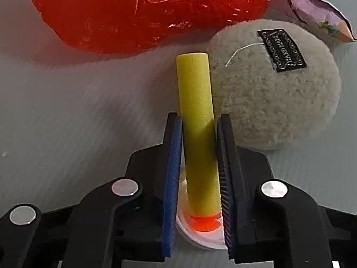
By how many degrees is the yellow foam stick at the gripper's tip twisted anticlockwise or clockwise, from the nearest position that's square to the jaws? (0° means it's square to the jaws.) Anticlockwise by 5 degrees
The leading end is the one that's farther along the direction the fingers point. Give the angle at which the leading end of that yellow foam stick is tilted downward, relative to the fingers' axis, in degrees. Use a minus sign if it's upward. -68
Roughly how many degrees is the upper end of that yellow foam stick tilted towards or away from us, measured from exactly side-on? Towards by 9 degrees
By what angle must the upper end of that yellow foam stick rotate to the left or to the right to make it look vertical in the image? Turn it right by 4 degrees
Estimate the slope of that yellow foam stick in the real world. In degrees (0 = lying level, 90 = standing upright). 34 degrees
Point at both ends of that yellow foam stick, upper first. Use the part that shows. (x=192, y=53) and (x=205, y=226)
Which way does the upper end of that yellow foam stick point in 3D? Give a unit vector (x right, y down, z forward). [-0.07, -0.99, -0.13]
